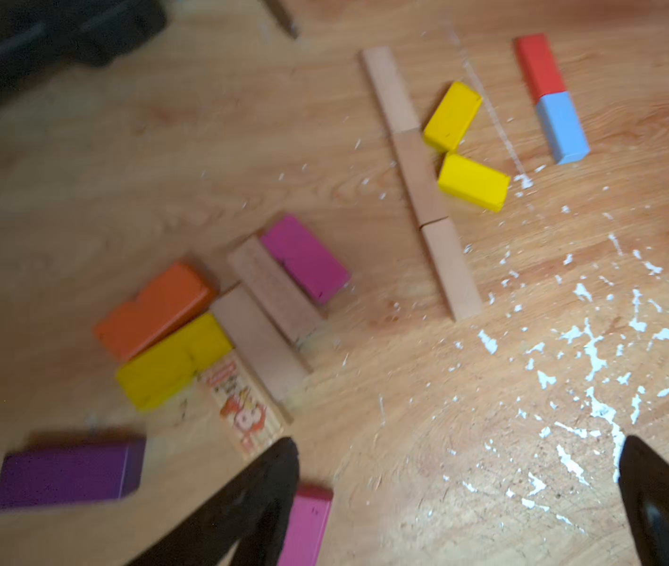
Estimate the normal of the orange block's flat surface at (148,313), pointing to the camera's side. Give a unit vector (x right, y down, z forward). [-0.17, -0.17, -0.97]
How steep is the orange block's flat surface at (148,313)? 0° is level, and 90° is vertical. 0°.
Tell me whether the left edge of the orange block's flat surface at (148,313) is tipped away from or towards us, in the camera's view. Away.
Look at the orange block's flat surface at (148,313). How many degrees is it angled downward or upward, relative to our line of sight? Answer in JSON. {"direction": "up", "degrees": 7}
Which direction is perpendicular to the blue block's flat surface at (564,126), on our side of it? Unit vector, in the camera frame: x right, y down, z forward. [-0.23, -0.17, -0.96]
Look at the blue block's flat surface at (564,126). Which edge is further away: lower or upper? The upper edge.
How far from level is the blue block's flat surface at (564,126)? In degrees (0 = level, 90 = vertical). 4°.
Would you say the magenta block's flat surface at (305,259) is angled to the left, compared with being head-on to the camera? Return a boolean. True
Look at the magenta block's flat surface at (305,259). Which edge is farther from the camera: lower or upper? The upper edge.
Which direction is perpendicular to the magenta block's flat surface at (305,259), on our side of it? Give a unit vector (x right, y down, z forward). [-0.18, -0.17, -0.97]
